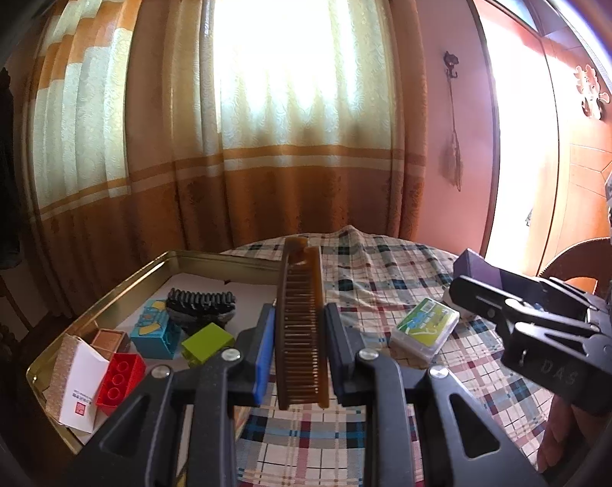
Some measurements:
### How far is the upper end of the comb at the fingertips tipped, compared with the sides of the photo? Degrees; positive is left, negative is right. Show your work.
Ends: upper x=301, y=237; lower x=300, y=410
Result: 0

